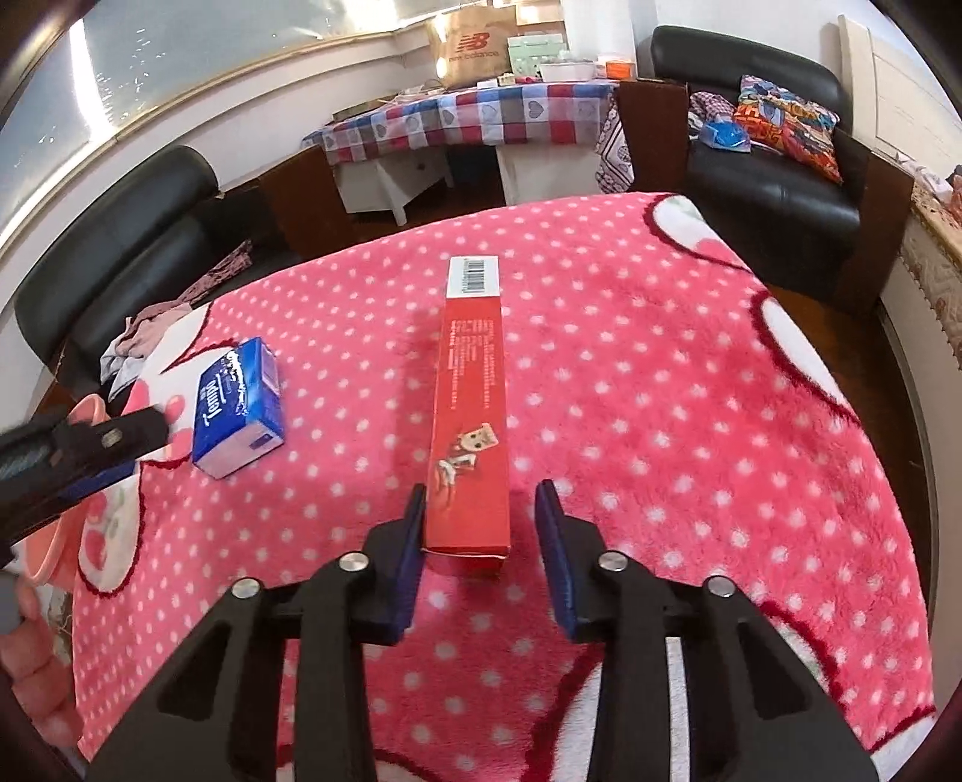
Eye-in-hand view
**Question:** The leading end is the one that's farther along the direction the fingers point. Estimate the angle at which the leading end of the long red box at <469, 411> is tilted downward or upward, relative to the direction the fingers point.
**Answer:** Up by 39 deg

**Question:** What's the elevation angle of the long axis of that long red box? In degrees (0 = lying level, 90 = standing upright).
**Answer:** 1 deg

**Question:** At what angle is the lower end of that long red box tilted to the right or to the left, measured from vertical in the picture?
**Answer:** Left by 2 deg

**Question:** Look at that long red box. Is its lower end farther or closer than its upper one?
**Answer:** Closer

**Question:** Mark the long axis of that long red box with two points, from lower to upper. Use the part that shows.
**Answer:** <465, 567> and <474, 255>

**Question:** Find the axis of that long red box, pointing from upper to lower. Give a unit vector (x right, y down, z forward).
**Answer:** x=-0.01, y=0.80, z=-0.61

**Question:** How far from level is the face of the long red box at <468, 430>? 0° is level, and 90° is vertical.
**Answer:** 5 deg

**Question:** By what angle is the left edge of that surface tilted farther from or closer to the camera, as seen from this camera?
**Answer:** Farther by 8 deg

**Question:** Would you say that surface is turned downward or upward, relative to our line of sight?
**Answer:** Up

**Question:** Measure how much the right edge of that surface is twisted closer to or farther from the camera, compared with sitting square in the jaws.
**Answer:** Closer by 6 deg

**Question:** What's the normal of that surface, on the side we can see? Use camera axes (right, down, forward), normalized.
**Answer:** x=-0.10, y=-0.60, z=-0.79

